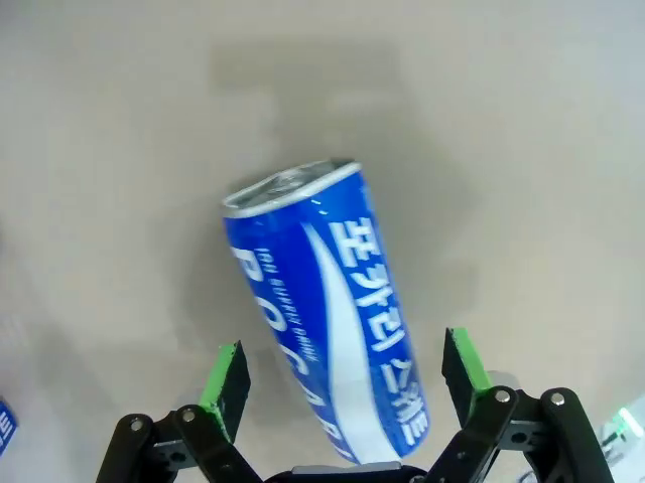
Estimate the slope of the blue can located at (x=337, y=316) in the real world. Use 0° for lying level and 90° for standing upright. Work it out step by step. Ends: upper (x=280, y=172); lower (x=396, y=460)
Axis, lower to upper (right, down, forward): x=-0.34, y=-0.89, z=-0.29
Up: x=0.11, y=0.30, z=-0.95
Result: 2 deg.
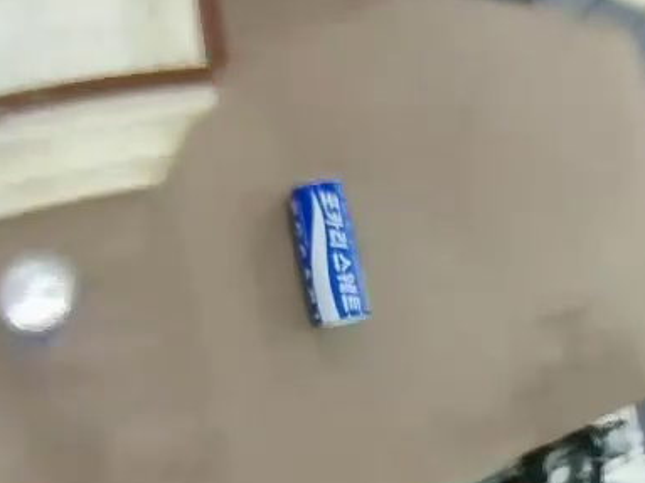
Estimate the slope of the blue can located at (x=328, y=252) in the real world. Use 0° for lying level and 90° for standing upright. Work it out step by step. Ends: lower (x=345, y=323); upper (x=311, y=182)
Axis, upper to lower (right, down, forward): x=0.23, y=0.95, z=-0.20
Up: x=0.41, y=-0.25, z=-0.88
Result: 2 deg.
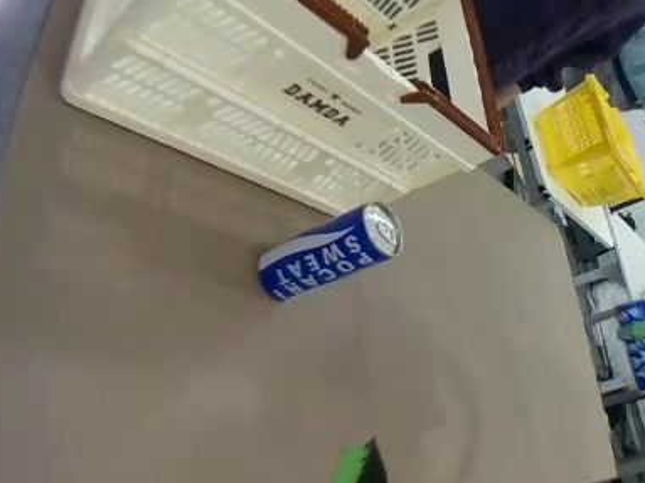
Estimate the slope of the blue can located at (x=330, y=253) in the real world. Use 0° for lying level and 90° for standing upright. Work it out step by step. Ends: right (x=398, y=223); left (x=261, y=284)
Axis, left to right (right, down, forward): x=0.75, y=-0.34, z=-0.56
Up: x=0.73, y=-0.34, z=-0.60
Result: 87 deg.
